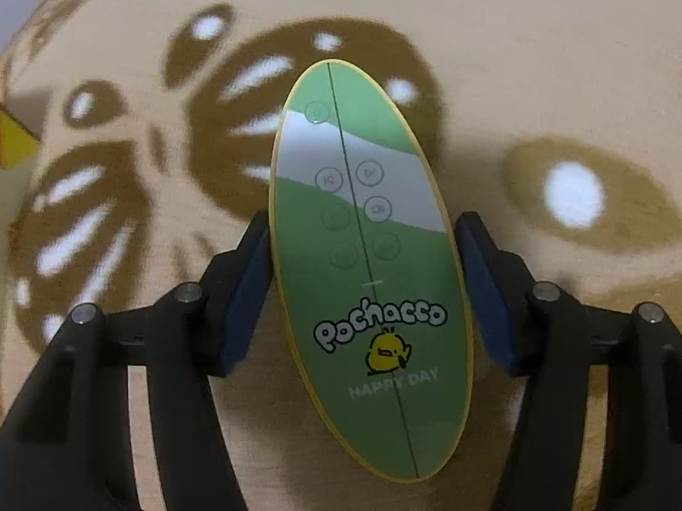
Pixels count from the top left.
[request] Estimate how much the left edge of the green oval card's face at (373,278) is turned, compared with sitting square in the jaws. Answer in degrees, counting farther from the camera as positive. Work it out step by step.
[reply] Normal (right, down, forward): x=-0.03, y=-0.15, z=-0.99
Line between the fingertips: x=1.00, y=0.01, z=-0.07
Result: -2
